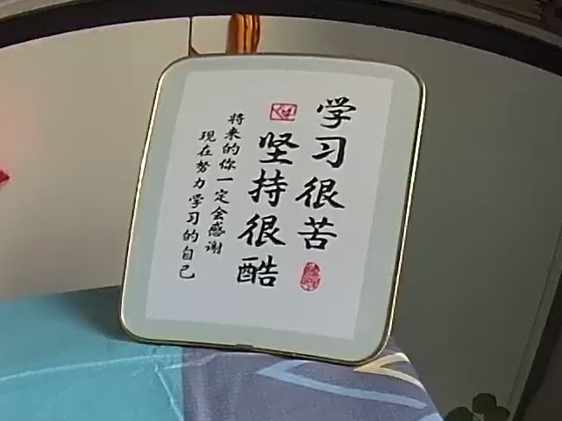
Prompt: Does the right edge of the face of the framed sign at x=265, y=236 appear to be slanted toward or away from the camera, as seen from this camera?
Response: Toward.

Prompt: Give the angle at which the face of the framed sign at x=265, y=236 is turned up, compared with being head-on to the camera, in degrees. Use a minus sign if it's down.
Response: 12

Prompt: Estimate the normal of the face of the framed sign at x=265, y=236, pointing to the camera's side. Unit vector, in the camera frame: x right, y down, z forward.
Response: x=-0.16, y=-0.26, z=-0.95

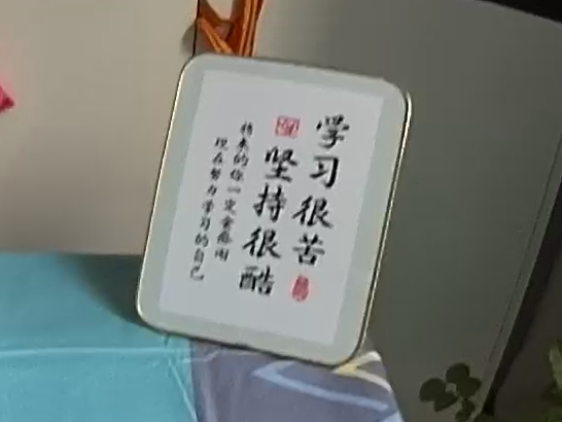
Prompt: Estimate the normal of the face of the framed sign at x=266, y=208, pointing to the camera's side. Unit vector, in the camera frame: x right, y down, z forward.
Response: x=-0.12, y=-0.08, z=-0.99

